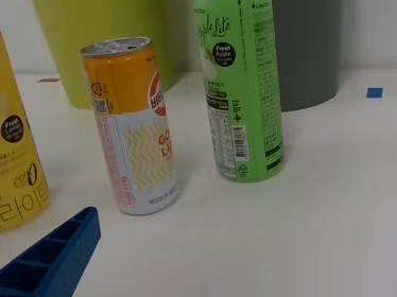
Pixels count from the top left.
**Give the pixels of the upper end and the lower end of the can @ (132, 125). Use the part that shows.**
(116, 39) and (150, 213)

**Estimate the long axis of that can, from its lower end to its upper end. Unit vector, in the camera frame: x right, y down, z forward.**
x=-0.13, y=-0.90, z=-0.42

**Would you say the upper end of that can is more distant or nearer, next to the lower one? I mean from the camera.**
Nearer.

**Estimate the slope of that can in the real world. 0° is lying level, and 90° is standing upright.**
88 degrees.

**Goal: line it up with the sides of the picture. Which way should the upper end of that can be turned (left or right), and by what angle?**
Turn it 11 degrees right.

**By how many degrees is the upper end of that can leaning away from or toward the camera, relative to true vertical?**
1 degree away.

